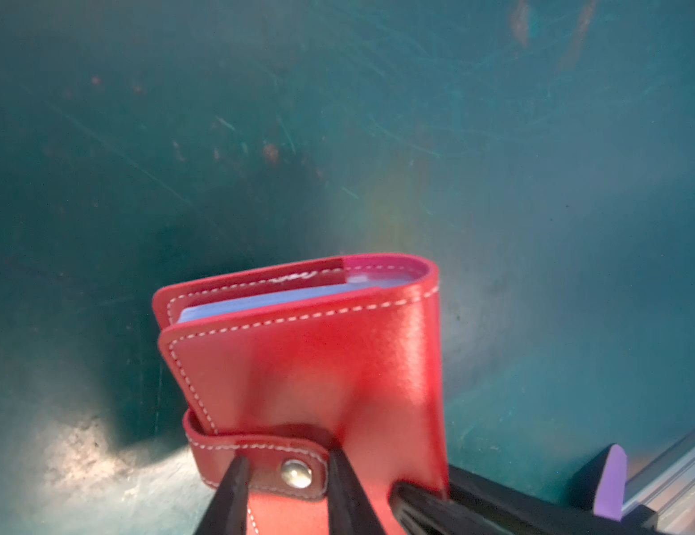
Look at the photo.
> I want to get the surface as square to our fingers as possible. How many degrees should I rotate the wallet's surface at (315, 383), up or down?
turn it down by 6 degrees
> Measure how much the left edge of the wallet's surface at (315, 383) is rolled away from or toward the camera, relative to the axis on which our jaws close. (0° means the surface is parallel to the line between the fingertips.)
away from the camera by 6 degrees
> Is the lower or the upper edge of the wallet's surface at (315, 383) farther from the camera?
the lower edge
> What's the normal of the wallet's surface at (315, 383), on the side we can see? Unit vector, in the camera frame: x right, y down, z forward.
(0.09, 0.32, -0.94)
